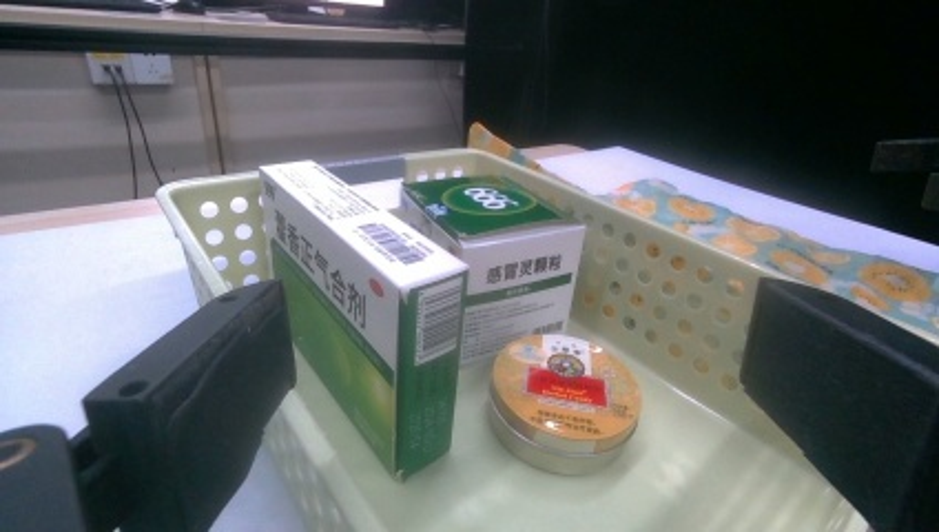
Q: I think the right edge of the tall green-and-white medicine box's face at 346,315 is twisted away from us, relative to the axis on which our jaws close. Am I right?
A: No.
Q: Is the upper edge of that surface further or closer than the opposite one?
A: Closer.
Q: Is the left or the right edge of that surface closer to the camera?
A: Right.
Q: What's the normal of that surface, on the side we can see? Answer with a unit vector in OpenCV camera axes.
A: (-0.76, 0.22, -0.61)
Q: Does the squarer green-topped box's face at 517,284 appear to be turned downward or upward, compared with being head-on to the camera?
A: Down.
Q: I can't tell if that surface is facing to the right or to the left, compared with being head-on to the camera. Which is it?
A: Right.
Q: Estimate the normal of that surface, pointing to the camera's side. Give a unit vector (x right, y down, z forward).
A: (0.48, 0.44, -0.76)
